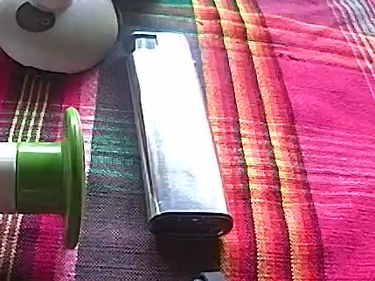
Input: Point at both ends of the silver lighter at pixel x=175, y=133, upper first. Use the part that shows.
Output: x=156, y=27 and x=189, y=241
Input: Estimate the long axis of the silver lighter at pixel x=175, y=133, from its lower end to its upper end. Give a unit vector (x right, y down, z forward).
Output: [-0.13, -0.73, 0.67]
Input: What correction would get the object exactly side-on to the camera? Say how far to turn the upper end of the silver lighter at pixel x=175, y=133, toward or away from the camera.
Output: turn it toward the camera by 45 deg
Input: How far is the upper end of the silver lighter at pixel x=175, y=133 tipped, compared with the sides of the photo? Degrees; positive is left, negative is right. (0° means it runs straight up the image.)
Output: 9
